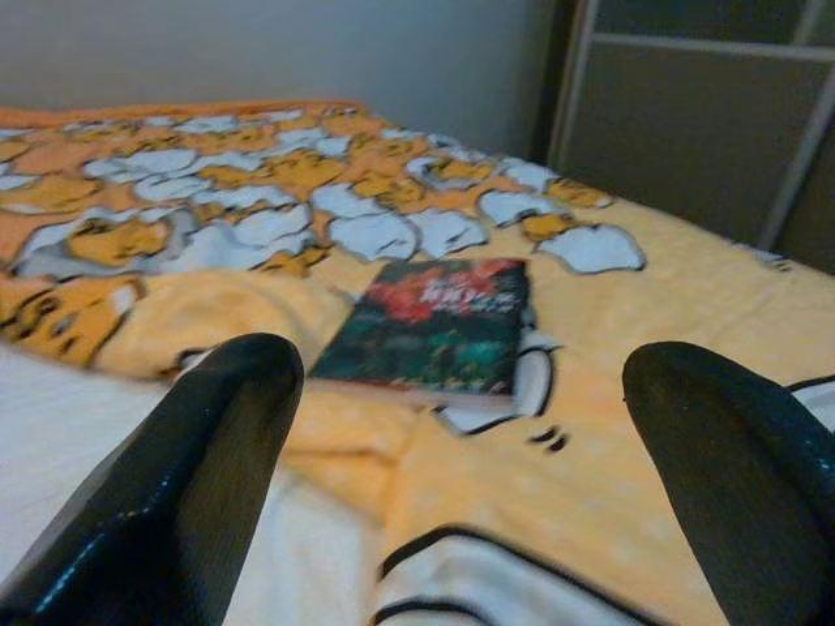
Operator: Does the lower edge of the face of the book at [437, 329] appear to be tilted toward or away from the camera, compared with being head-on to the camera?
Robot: toward the camera
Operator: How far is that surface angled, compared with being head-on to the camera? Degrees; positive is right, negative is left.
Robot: -6
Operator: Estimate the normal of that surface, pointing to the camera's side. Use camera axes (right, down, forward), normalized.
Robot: [-0.07, -0.87, -0.48]
